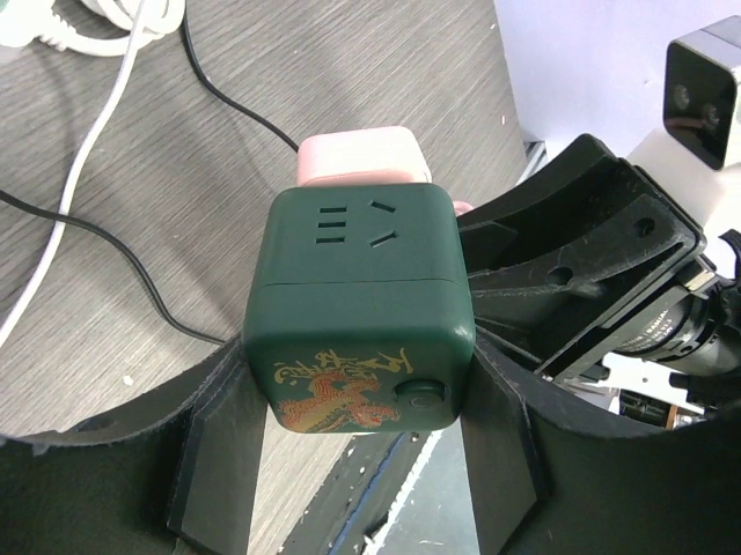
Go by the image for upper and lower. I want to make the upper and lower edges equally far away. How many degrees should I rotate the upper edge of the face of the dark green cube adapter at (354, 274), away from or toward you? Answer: Turn it 41 degrees toward me
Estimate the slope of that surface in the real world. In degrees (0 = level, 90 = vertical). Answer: 67 degrees
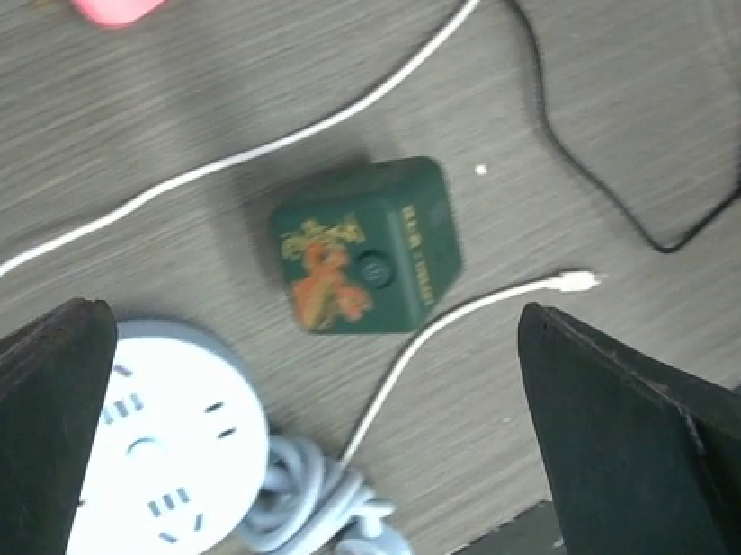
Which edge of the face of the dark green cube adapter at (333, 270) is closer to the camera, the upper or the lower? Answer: The upper edge
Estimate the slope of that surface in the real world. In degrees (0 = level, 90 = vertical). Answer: 45 degrees
